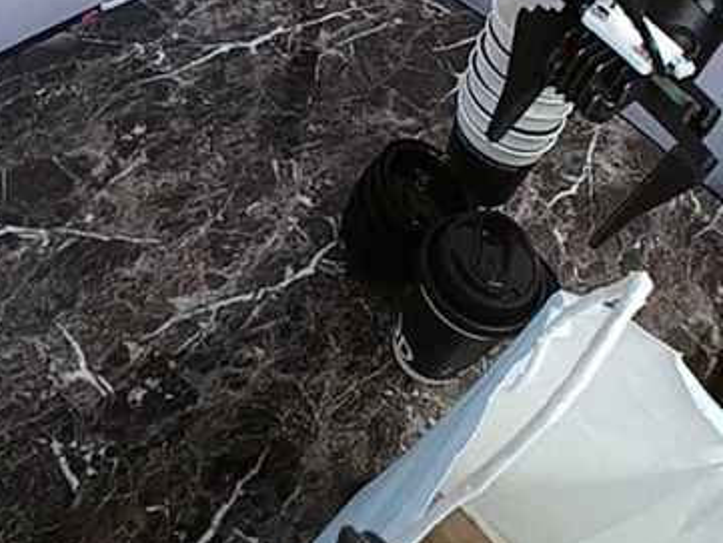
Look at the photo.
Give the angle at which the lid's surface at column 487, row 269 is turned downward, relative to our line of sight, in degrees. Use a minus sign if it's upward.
-34
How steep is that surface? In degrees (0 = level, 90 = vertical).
2°
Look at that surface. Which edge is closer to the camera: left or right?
The left edge
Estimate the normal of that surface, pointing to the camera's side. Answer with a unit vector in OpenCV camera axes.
[0.25, -0.51, -0.83]
